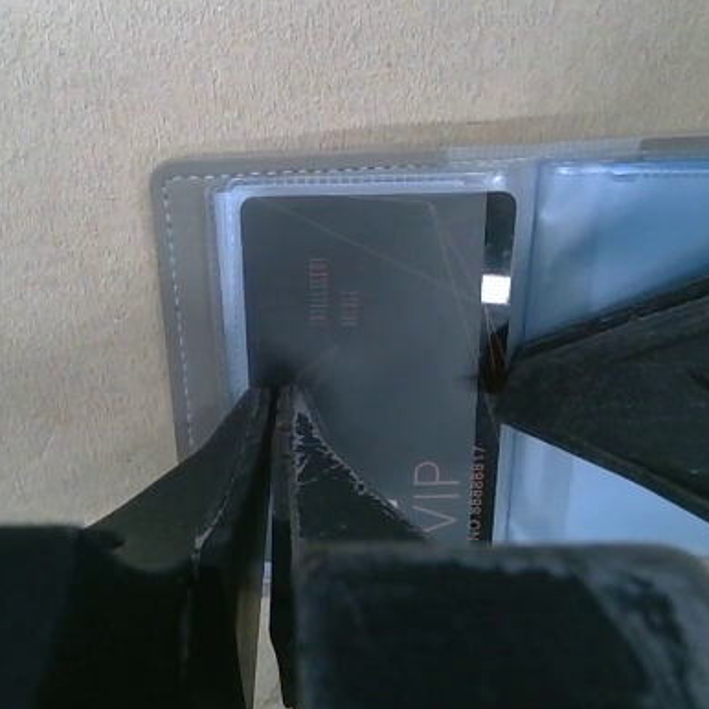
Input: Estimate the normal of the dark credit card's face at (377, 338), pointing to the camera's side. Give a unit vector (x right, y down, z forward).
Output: x=0.19, y=0.37, z=-0.91
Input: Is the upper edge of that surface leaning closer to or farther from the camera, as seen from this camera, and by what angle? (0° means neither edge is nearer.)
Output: closer to the camera by 21°
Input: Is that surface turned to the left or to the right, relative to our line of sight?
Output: to the right
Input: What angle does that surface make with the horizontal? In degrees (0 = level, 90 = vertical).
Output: 4°
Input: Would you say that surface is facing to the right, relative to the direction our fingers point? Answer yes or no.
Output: yes
